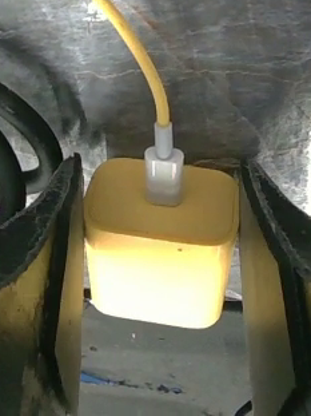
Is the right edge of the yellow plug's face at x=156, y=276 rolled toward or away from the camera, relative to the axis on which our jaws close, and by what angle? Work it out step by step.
Normal (right, down, forward): [-0.16, 0.71, -0.68]
Line between the fingertips: [1.00, 0.00, -0.04]
Result: Toward by 8 degrees.
